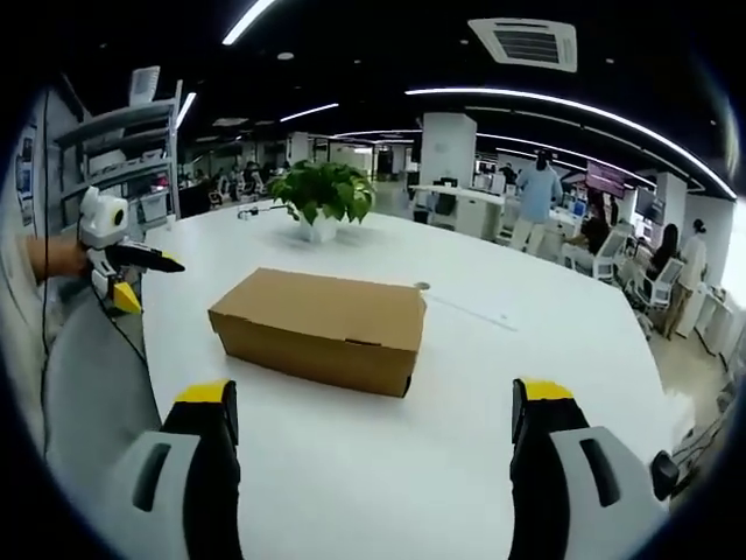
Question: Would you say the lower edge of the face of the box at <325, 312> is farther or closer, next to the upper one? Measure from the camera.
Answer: Closer

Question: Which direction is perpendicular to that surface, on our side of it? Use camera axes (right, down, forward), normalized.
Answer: x=0.04, y=-0.89, z=-0.44

